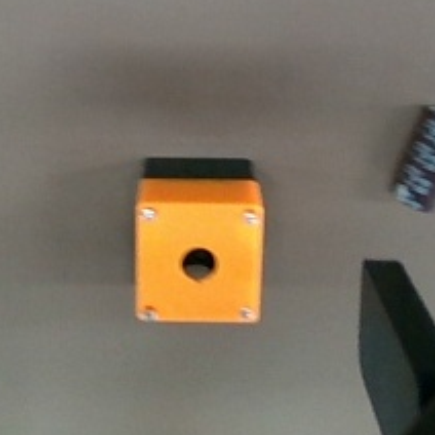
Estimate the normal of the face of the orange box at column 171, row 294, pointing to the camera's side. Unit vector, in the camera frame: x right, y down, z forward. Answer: (0.04, 0.48, -0.88)
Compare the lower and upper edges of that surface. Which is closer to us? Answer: upper
